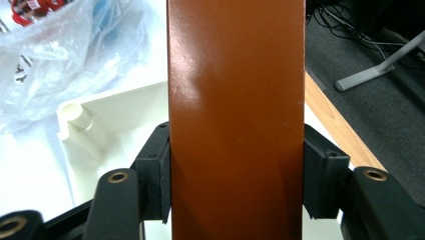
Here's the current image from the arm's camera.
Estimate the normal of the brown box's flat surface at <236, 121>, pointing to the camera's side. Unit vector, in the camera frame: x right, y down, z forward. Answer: [0.00, 0.06, -1.00]
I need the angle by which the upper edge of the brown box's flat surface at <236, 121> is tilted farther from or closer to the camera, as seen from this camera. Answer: closer by 4 degrees
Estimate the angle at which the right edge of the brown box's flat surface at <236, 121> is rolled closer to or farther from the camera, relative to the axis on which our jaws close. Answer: 0 degrees
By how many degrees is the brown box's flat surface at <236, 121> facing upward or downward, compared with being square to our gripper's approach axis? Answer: up by 15 degrees
